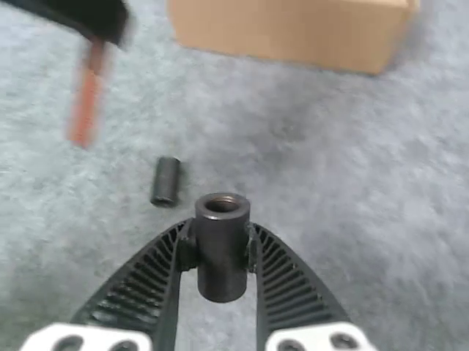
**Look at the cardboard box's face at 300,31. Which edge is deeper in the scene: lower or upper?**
Lower

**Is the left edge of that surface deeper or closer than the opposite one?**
Deeper

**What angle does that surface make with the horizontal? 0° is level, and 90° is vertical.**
90 degrees

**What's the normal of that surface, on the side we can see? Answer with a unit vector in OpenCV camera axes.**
[-0.27, 0.87, -0.40]

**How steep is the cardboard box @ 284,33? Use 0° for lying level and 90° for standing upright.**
3 degrees

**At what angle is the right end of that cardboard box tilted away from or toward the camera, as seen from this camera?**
Toward by 9 degrees

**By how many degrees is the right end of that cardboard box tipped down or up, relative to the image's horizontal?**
Down by 5 degrees

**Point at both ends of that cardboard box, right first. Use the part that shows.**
408,45 and 168,23

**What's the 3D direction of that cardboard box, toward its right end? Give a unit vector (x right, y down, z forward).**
[0.96, 0.19, -0.22]

